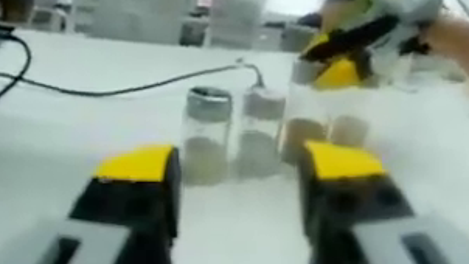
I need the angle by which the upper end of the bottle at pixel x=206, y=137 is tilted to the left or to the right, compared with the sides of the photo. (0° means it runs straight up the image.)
6° right
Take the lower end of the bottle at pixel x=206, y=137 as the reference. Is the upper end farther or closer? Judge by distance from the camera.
closer
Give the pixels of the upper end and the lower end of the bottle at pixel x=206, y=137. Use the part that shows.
x=212, y=88 and x=202, y=185
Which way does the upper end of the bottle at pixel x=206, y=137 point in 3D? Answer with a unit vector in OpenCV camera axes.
x=0.12, y=-0.92, z=-0.37
